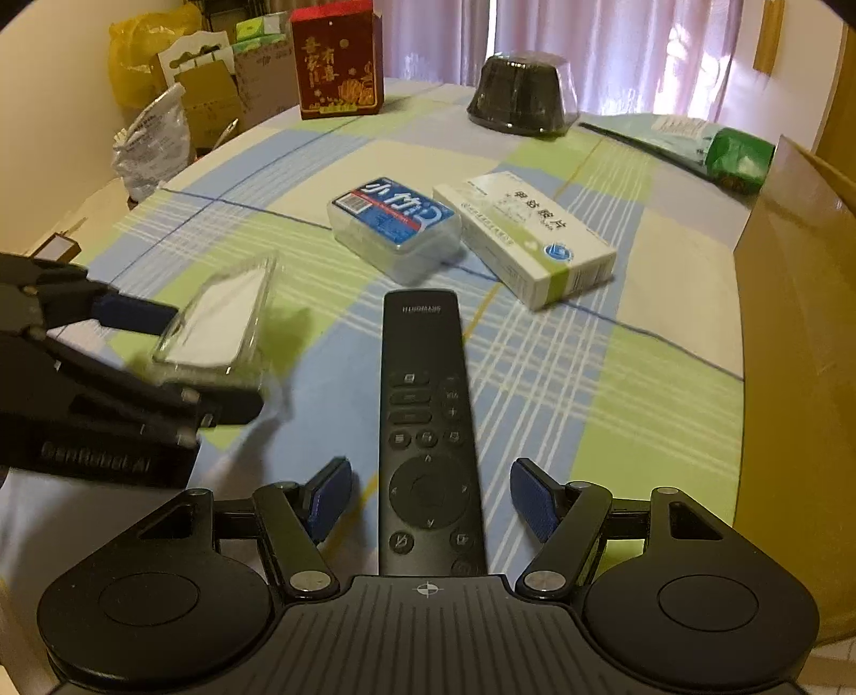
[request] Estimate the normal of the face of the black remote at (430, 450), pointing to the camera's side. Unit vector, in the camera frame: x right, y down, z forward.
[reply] (-0.04, -0.70, -0.71)
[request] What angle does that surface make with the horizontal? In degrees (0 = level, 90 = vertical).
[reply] 5°
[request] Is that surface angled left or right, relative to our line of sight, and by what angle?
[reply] 2° left
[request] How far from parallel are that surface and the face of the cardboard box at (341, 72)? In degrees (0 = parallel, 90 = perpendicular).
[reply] 85°
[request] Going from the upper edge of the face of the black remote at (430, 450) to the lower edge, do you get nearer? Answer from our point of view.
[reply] yep
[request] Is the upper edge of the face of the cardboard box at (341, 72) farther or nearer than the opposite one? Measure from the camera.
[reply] nearer
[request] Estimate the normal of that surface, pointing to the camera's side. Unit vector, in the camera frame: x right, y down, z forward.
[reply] (-0.03, 0.77, -0.64)
